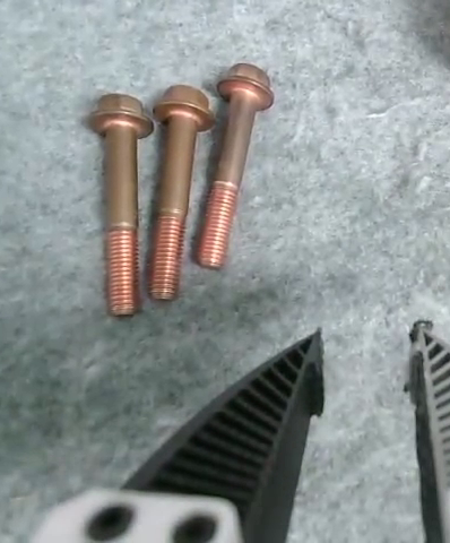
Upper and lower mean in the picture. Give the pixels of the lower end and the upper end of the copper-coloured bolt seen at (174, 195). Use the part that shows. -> (162, 299) and (187, 86)
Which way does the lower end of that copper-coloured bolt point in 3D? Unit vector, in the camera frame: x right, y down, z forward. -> x=-0.09, y=0.98, z=-0.20
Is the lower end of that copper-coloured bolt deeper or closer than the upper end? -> Closer
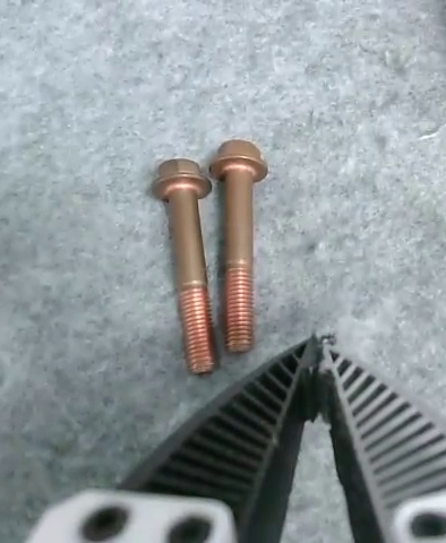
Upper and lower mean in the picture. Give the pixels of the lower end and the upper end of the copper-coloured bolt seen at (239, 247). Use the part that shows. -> (239, 351) and (239, 140)
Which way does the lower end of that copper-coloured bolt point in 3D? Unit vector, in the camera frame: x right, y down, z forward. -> x=-0.01, y=0.96, z=-0.29
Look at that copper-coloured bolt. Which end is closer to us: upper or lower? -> Lower
